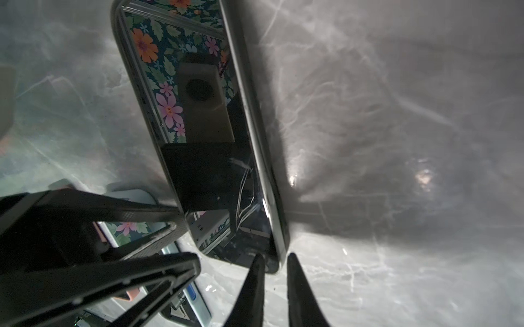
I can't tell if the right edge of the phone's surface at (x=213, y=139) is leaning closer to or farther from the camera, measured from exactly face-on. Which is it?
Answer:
closer to the camera
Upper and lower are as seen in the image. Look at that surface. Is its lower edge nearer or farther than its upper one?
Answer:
farther
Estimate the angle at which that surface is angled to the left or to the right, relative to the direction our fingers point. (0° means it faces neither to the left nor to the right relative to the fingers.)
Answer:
20° to the left
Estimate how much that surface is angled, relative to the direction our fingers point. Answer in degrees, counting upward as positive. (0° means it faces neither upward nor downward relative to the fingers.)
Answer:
7
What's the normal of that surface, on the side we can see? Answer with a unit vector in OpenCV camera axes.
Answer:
(-0.38, 0.34, -0.86)
